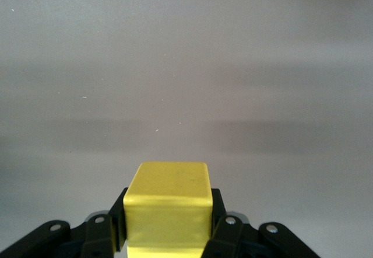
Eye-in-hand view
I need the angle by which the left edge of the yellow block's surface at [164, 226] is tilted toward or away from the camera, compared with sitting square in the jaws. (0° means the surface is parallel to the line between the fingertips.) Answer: Away from the camera by 3 deg.
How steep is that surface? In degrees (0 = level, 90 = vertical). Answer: 7 deg.
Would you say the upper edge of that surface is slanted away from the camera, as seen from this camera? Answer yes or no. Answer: No.
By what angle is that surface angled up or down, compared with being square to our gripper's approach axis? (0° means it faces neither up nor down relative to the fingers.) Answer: Down by 8 deg.
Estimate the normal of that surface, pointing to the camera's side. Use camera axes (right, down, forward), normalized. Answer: [-0.04, 0.29, -0.95]
